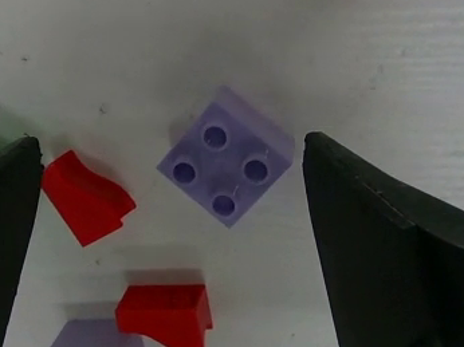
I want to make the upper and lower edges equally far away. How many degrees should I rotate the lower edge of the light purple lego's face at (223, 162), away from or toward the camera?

turn it 20° toward the camera

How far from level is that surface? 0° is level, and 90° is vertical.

3°

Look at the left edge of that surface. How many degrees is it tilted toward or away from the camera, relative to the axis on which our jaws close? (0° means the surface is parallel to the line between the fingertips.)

13° away

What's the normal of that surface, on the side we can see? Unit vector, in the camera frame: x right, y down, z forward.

(-0.16, 0.36, -0.92)

